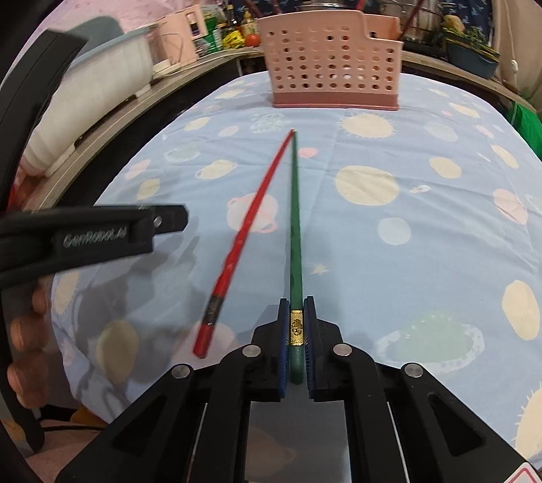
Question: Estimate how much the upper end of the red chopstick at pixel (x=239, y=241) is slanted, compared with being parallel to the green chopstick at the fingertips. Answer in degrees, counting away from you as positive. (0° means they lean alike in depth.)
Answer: -8

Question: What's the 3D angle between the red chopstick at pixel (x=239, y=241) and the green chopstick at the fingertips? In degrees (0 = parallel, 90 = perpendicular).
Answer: 14°

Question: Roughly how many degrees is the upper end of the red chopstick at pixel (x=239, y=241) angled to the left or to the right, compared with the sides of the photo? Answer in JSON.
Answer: {"direction": "right", "degrees": 23}

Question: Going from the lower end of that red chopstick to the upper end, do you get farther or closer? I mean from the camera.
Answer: Farther

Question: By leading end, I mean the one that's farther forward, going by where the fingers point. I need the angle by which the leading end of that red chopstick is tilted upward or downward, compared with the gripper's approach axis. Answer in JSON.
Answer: {"direction": "up", "degrees": 43}

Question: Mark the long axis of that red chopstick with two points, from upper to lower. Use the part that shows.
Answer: (x=292, y=129) and (x=197, y=357)

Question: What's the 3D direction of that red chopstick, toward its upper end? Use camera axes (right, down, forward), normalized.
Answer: [0.27, -0.80, 0.53]

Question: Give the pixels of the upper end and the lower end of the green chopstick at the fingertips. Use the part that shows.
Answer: (x=294, y=131) and (x=298, y=384)

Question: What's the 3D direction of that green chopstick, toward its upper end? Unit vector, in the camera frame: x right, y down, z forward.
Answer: [0.05, -0.78, 0.62]

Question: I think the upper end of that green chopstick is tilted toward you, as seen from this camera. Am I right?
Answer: No

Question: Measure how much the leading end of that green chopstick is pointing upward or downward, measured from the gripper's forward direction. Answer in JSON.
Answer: {"direction": "up", "degrees": 39}

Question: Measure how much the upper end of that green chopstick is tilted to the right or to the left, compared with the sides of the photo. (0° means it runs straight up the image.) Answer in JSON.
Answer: {"direction": "left", "degrees": 1}

